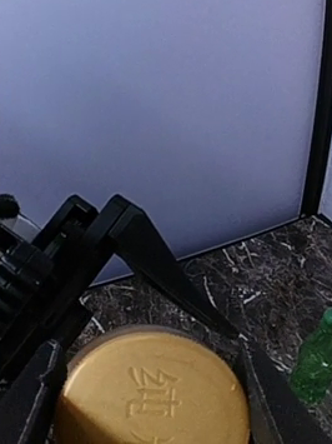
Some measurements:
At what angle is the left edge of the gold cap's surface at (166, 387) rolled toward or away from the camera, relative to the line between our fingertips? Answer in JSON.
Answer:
{"direction": "toward", "degrees": 9}
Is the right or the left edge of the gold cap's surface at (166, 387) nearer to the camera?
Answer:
the left edge
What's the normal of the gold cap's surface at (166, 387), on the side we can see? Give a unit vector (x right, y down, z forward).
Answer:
x=0.18, y=-0.46, z=-0.87
